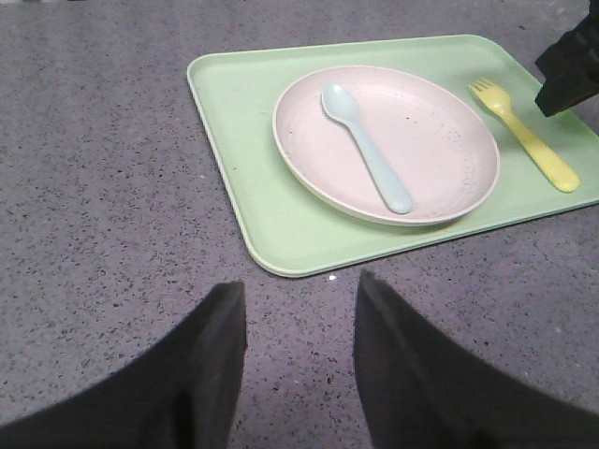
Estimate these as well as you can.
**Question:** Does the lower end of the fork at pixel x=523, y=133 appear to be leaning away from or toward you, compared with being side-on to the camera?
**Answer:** Toward

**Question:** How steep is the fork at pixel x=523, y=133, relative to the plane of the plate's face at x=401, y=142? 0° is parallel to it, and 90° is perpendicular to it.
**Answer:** 1 deg

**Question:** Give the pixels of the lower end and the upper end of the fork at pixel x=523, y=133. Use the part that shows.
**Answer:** x=573, y=190 and x=477, y=78

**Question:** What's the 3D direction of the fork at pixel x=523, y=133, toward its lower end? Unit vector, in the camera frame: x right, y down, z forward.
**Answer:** (0.26, 0.77, -0.57)

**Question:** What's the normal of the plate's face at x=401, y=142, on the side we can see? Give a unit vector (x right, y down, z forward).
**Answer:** (0.11, -0.60, -0.79)

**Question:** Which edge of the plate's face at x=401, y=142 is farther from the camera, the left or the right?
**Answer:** Right

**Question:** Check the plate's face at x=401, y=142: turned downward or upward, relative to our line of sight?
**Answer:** Up

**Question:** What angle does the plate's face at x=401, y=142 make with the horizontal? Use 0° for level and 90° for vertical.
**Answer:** 1 deg

